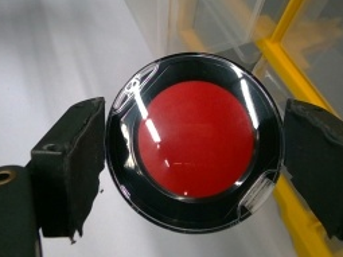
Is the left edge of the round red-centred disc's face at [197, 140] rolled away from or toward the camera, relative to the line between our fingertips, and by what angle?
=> 1 degree away
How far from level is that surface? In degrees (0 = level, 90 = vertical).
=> 20 degrees
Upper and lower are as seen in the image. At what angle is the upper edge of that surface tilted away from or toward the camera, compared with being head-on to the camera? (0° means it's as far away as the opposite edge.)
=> 5 degrees away
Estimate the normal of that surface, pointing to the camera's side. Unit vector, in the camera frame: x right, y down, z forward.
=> x=0.02, y=-0.13, z=-0.99
